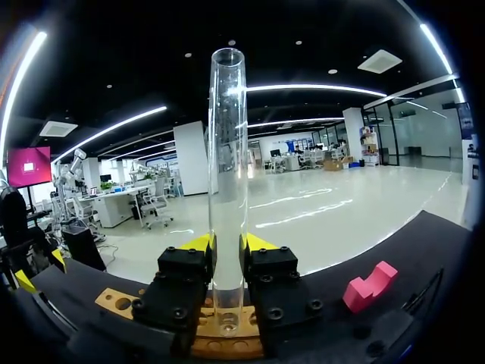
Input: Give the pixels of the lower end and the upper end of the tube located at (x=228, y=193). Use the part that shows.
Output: (x=230, y=336) and (x=228, y=48)
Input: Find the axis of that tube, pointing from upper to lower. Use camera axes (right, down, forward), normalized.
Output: (0.00, 1.00, 0.04)
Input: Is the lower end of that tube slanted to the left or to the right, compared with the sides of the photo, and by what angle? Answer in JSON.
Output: {"direction": "none", "degrees": 0}
